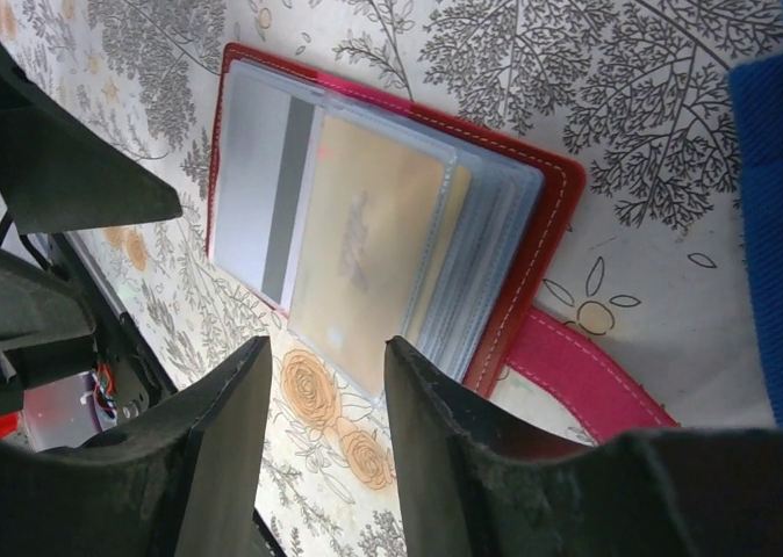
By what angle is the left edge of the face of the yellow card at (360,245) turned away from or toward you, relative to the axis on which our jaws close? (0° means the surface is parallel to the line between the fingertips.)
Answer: 47° away
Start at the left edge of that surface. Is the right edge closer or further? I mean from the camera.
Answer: Closer
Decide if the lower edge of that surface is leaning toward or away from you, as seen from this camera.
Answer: Away
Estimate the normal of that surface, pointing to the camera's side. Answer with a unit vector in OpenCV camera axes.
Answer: x=-0.65, y=0.19, z=-0.74
